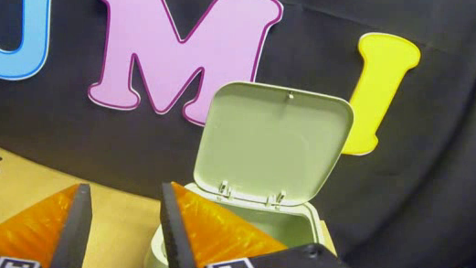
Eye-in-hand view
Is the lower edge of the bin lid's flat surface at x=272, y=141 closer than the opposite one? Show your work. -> Normal (right, down, forward): x=-0.11, y=0.44, z=-0.89
Result: No.
